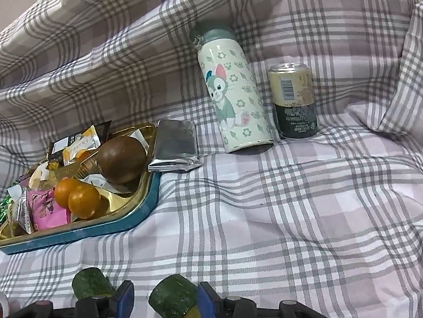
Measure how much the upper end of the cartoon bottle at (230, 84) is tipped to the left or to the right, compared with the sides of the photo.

To the left by 19 degrees.

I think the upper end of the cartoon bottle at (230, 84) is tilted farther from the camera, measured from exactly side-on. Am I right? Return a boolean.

True

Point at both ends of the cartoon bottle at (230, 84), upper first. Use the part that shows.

(205, 21) and (249, 149)

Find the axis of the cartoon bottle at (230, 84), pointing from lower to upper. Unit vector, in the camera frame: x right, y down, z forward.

x=-0.23, y=-0.96, z=0.12

